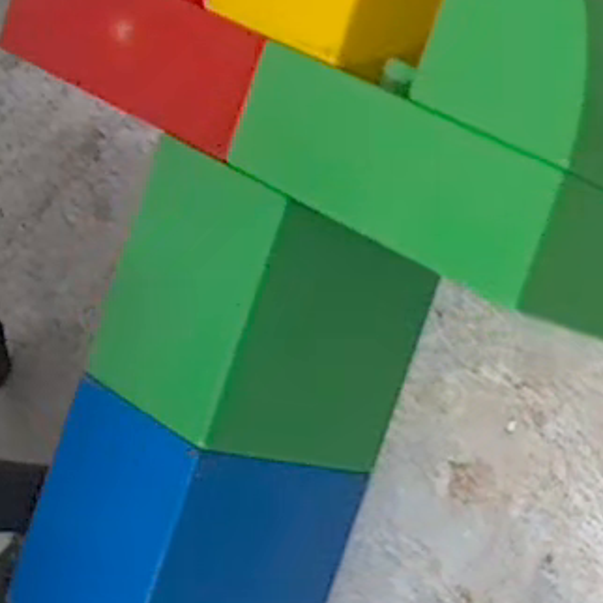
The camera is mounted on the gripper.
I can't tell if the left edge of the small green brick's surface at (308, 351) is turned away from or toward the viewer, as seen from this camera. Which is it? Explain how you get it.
Normal (right, down, forward): [0.45, 0.32, -0.83]
Result: toward the viewer
